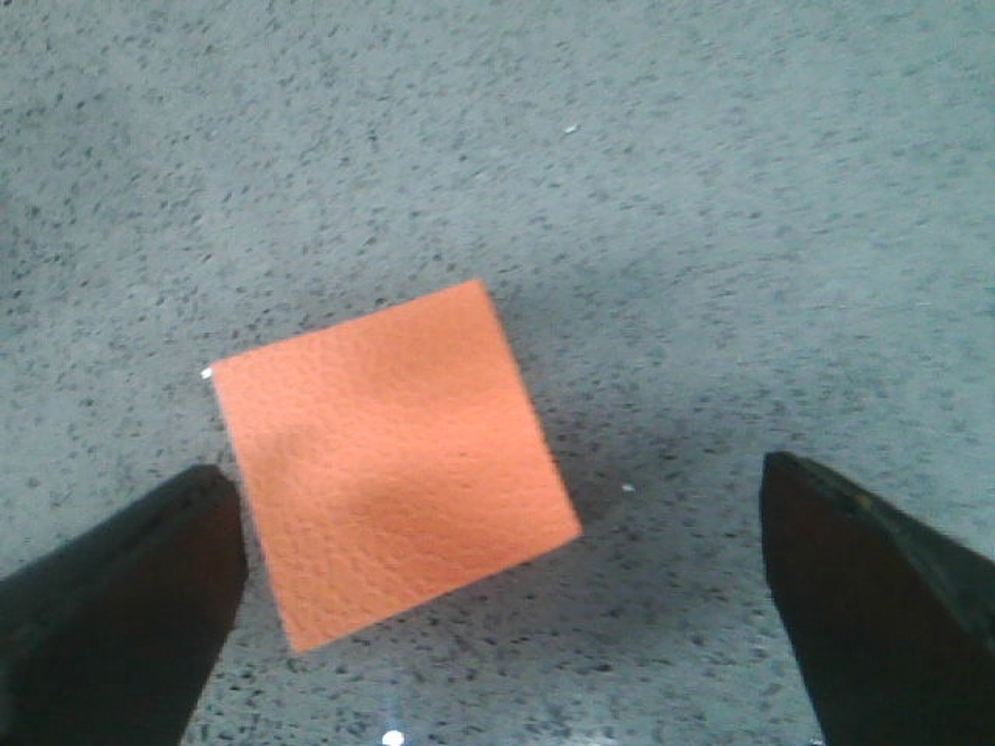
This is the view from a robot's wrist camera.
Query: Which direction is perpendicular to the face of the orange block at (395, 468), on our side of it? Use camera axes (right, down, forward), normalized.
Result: (0.06, -0.28, -0.96)
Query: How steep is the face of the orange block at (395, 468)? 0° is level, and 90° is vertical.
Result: 1°.
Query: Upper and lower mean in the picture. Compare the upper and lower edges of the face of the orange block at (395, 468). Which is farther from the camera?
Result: Upper.
